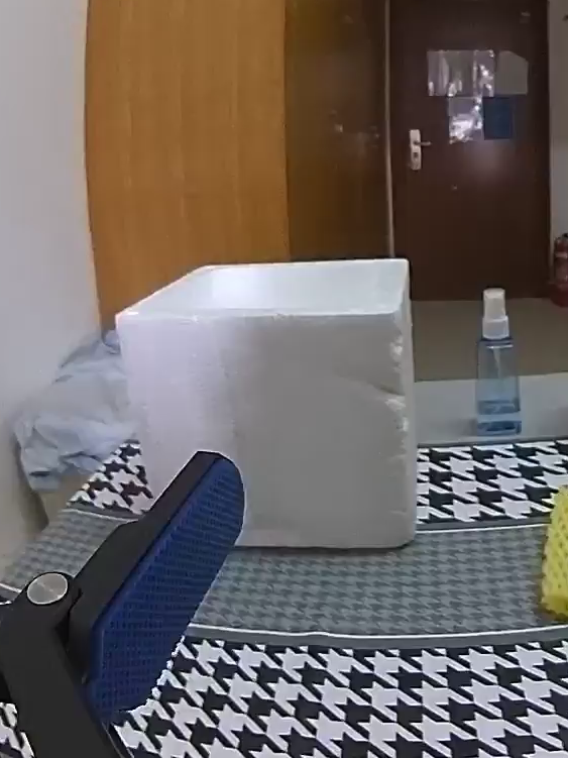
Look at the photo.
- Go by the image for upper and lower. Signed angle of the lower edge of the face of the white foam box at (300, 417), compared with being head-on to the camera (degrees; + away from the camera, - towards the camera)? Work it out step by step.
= Normal (right, down, forward): (-0.20, 0.35, -0.92)
Result: 24
